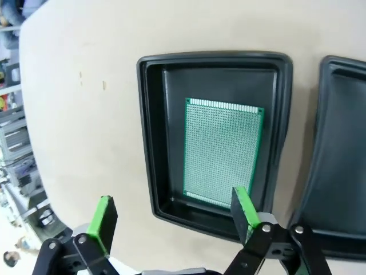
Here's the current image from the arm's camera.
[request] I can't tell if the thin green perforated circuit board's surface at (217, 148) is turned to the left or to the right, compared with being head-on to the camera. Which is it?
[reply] To the left.
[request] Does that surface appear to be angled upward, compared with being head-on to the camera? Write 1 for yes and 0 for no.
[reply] 0
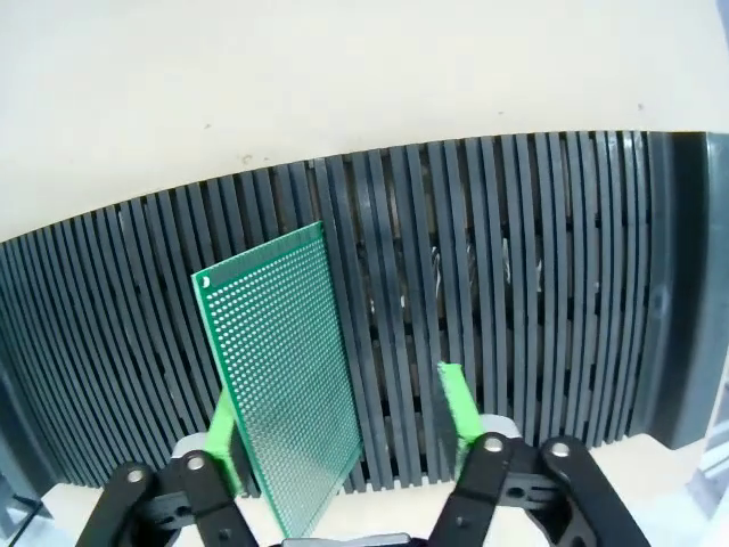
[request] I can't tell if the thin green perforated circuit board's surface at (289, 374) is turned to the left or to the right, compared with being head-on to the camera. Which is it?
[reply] To the right.
